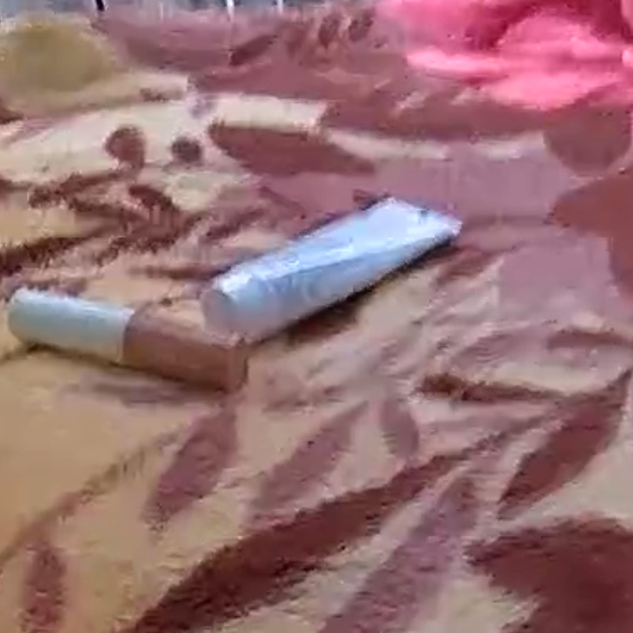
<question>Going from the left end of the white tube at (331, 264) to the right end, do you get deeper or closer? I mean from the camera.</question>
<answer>deeper</answer>
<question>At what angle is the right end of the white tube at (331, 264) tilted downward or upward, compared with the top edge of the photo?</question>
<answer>upward by 26 degrees</answer>
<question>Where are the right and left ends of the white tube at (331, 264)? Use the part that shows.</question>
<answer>(452, 206) and (209, 322)</answer>
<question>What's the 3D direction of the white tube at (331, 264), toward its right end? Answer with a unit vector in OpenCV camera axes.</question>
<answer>(0.68, -0.34, 0.66)</answer>
